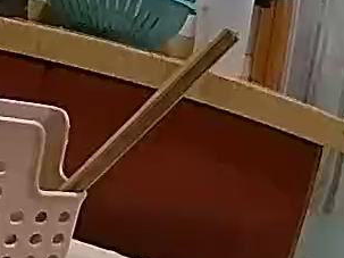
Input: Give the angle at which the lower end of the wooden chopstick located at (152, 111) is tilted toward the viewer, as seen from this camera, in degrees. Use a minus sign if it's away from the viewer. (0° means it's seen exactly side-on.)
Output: -13
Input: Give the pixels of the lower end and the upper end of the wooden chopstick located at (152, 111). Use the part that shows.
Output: (70, 191) and (231, 29)
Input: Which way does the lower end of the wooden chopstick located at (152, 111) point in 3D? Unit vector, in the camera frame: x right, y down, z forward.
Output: x=-0.72, y=0.66, z=0.21
